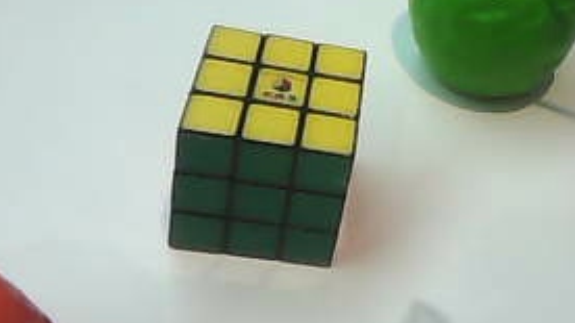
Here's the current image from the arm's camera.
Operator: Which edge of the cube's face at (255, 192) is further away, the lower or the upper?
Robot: lower
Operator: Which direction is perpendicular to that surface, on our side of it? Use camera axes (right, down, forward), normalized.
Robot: (-0.15, 0.68, -0.72)
